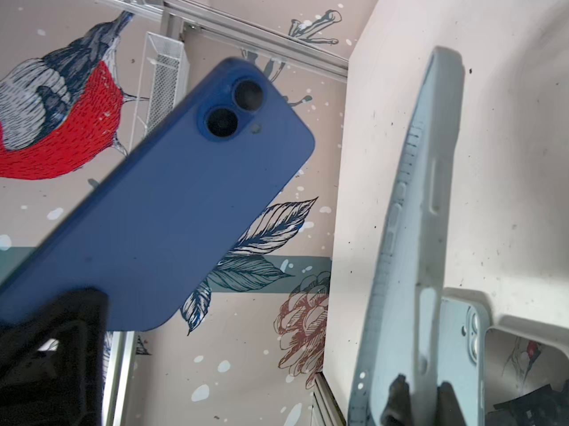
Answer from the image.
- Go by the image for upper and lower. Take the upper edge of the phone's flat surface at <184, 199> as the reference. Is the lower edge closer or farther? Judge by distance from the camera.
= farther
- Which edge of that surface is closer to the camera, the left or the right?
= the left edge
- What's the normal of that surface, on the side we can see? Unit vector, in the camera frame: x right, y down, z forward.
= [0.42, 0.48, -0.77]
